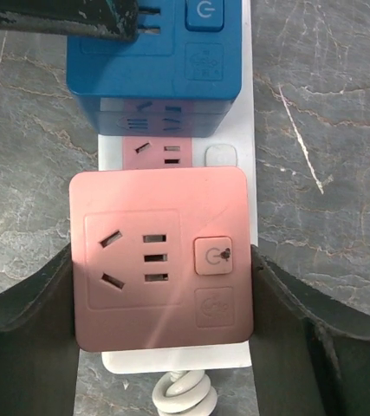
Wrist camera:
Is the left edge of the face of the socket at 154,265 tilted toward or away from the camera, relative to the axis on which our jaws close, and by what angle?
toward by 3°
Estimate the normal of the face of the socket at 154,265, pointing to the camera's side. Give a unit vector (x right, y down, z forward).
[0.09, -0.04, -1.00]
